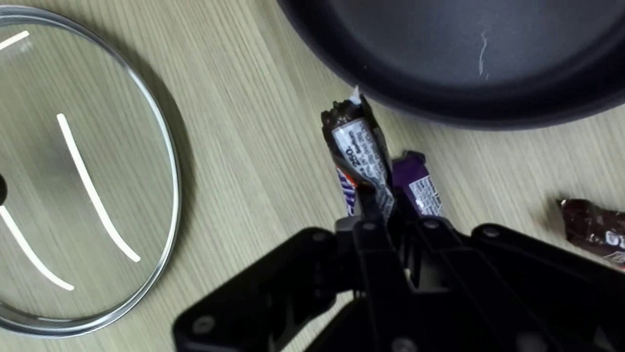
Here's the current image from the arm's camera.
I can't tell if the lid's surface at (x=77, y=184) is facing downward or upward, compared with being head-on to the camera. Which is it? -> downward
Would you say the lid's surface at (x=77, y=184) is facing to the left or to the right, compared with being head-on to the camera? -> to the left
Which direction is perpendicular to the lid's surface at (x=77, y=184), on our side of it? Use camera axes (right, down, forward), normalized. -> (-0.14, 0.12, -0.98)
